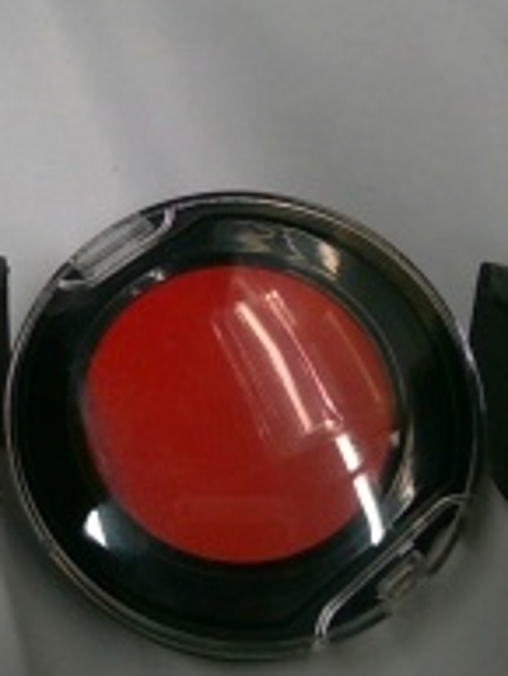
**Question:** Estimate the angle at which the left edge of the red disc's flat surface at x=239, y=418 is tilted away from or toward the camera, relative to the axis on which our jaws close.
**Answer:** 2 degrees away from the camera

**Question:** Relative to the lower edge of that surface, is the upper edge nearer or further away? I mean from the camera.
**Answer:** further away

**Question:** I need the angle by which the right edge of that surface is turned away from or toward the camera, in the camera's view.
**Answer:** 4 degrees away from the camera

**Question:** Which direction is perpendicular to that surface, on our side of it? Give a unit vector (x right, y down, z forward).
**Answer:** (0.08, -0.34, -0.94)

